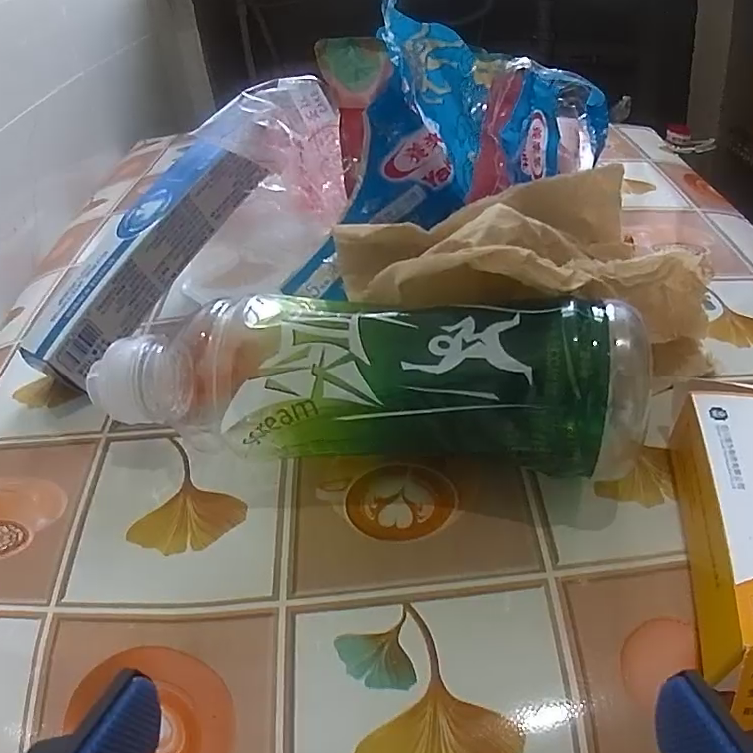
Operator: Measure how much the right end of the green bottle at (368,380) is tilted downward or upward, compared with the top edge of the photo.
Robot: down by 2°
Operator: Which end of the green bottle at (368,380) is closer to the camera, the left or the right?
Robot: right
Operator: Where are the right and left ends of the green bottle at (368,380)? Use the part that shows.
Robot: (649,398) and (87,381)
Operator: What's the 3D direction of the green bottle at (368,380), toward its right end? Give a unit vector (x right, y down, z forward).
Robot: x=0.97, y=0.03, z=-0.25
